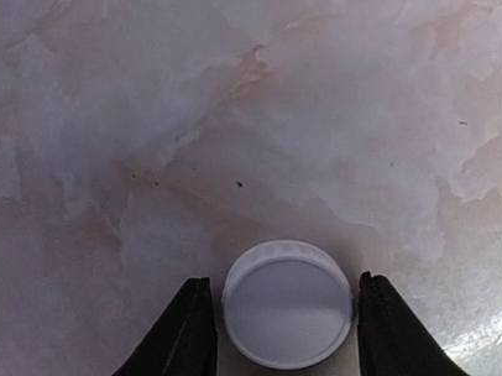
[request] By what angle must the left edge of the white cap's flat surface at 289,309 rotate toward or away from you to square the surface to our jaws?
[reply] turn it away from me by 3°
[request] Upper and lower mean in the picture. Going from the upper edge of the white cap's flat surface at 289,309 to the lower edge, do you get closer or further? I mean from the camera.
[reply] further
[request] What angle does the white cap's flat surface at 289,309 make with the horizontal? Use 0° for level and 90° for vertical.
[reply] 3°
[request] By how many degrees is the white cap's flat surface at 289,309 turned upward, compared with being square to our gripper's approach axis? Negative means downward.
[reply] 36
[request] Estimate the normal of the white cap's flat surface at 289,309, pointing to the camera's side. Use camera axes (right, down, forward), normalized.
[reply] (-0.02, 0.07, -1.00)
